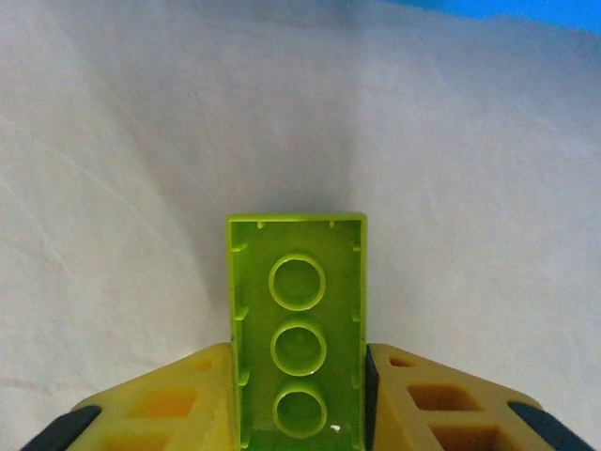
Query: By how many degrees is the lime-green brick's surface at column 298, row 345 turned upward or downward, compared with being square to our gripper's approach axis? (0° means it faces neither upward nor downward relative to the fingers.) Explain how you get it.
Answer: Normal (right, down, forward): (-0.11, 0.10, -0.99)
Fingers: (-0.01, -0.44, 0.90)
Result: Up by 20°.
